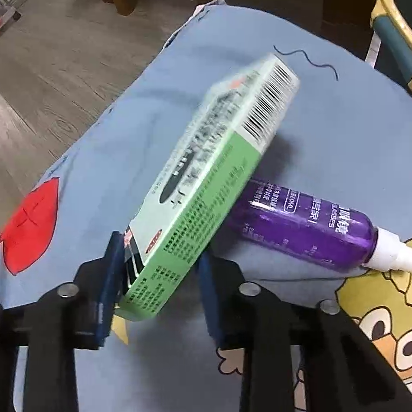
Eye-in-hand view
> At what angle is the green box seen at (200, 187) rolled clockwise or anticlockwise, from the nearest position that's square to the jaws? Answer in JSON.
{"direction": "clockwise", "degrees": 31}
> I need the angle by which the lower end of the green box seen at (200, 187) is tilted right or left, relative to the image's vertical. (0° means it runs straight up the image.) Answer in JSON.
{"direction": "left", "degrees": 30}
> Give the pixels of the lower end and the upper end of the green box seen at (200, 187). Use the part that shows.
(121, 316) and (270, 53)
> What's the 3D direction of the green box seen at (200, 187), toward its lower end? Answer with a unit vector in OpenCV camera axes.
(-0.50, 0.87, -0.03)
